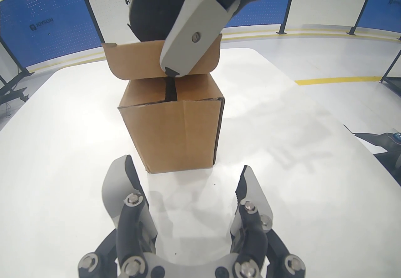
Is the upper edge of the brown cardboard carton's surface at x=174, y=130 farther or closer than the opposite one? closer
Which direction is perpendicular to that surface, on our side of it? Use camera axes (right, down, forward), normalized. x=0.15, y=0.64, z=-0.76
